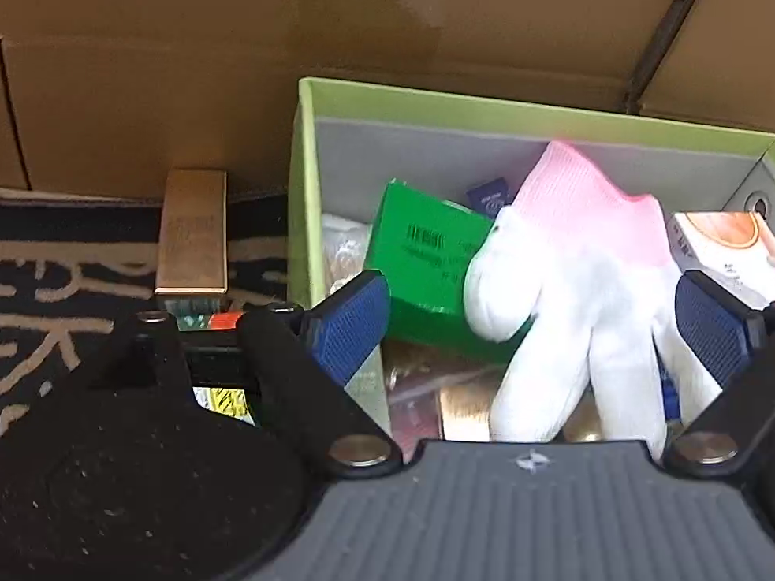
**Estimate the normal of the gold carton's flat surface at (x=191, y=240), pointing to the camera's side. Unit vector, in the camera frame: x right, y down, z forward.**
[0.17, -0.64, -0.75]

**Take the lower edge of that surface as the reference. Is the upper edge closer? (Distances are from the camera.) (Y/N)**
N

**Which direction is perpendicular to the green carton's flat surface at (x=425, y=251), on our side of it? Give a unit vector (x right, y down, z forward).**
[0.31, -0.61, -0.73]

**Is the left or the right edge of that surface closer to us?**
the left edge

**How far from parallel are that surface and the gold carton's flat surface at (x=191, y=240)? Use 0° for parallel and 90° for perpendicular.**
8°

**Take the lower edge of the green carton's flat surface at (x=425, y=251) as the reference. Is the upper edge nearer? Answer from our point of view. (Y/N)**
N

